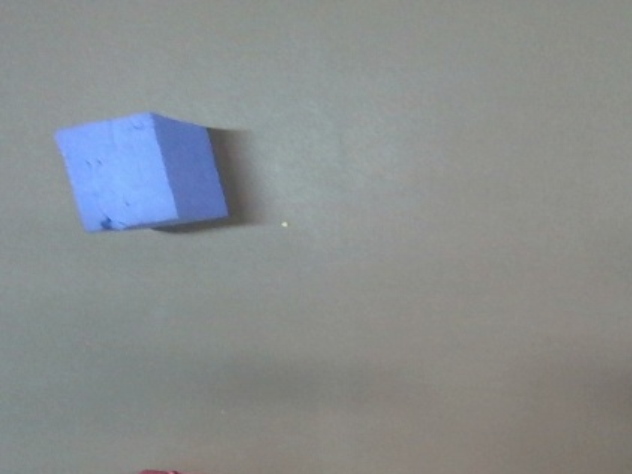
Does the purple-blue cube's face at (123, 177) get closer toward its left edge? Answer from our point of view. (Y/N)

N

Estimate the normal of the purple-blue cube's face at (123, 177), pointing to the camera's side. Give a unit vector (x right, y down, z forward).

x=-0.36, y=0.06, z=-0.93

